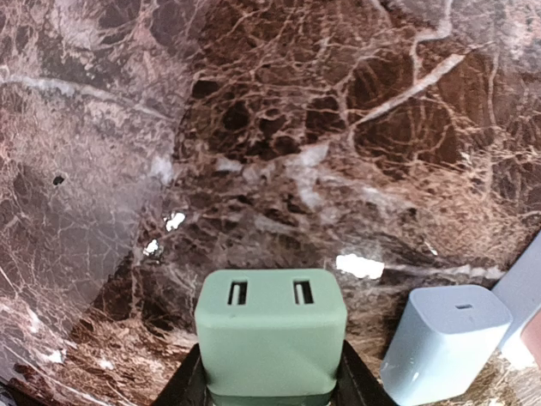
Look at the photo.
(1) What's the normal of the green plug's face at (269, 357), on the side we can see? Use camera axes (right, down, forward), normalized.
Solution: x=0.03, y=0.27, z=-0.96
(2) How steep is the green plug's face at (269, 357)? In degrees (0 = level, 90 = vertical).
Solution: 4°
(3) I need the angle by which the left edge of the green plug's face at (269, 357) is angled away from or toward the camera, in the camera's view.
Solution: 2° toward the camera
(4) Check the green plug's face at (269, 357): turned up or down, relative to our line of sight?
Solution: down
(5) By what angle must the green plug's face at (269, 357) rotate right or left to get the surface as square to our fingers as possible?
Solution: turn it 2° left
